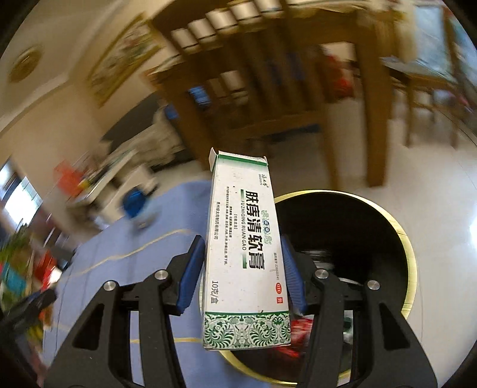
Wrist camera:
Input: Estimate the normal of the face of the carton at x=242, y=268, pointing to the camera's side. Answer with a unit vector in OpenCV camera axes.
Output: (0.21, -0.64, -0.74)
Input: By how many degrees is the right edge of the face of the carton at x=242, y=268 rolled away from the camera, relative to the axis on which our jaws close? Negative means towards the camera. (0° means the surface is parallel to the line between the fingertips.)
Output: 13
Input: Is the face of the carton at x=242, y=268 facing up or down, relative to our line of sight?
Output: up
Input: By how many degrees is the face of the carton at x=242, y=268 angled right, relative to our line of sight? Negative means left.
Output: 14
